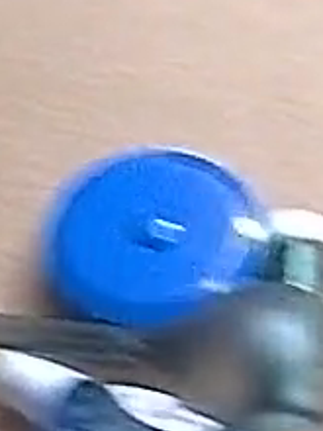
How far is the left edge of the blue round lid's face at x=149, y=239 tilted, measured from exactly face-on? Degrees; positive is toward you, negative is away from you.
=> -6
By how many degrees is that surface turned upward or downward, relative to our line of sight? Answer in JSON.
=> {"direction": "up", "degrees": 36}
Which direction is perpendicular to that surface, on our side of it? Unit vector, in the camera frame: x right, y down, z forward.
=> [-0.08, -0.60, -0.79]
